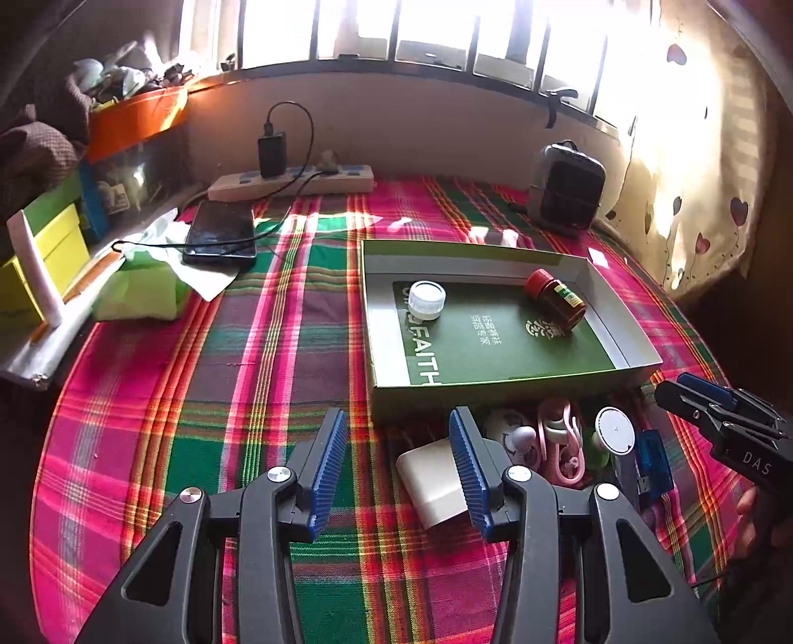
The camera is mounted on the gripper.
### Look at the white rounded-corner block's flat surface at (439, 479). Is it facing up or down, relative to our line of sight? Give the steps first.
Normal (right, down, forward): (0.11, -0.73, -0.68)
Result: up

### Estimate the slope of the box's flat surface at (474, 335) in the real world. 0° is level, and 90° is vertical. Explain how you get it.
Normal (right, down, forward): (0.11, -0.71, -0.69)
Up: (0.10, -0.72, -0.69)
Result: 1 deg

